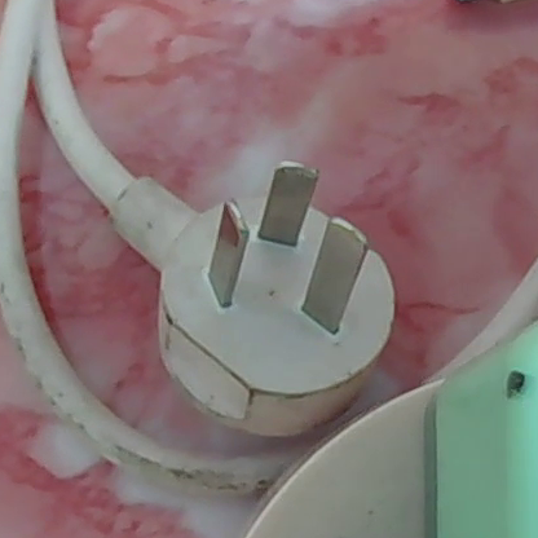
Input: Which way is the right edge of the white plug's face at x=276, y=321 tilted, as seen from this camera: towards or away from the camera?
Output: Away
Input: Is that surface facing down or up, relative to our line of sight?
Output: Up
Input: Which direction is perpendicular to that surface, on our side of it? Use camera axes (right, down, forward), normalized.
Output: (0.14, -0.47, -0.87)
